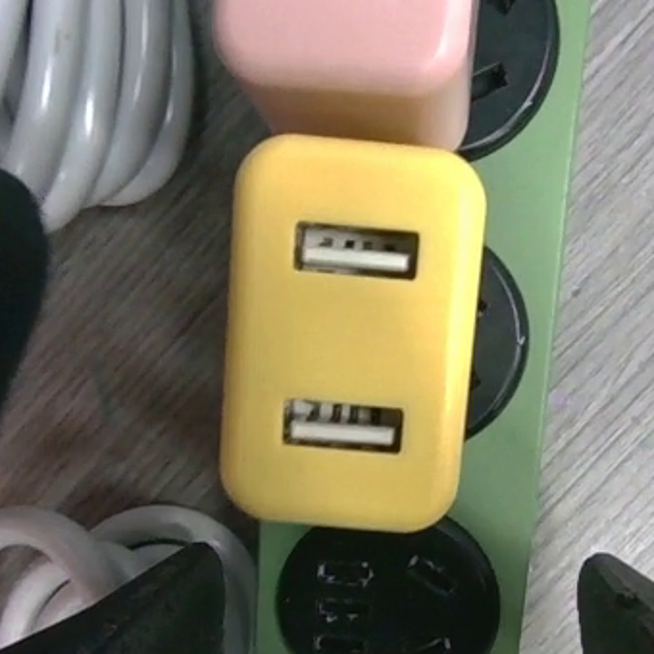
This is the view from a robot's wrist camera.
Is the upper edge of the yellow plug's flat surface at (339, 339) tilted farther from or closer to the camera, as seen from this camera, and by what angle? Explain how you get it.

Normal (right, down, forward): x=-0.05, y=0.00, z=-1.00
Result: closer by 1°

